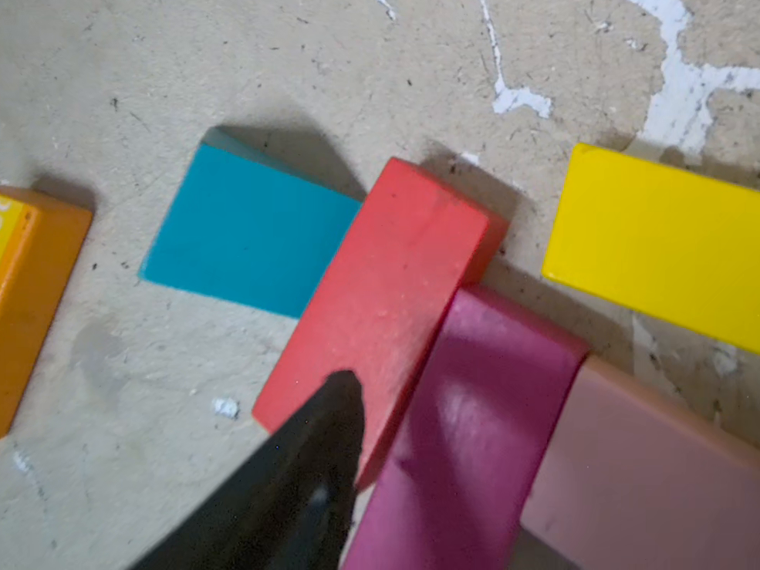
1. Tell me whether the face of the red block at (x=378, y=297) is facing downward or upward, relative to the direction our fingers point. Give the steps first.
Normal (right, down, forward): (-0.48, 0.06, -0.88)
Fingers: (0.26, -0.69, 0.68)
Result: up
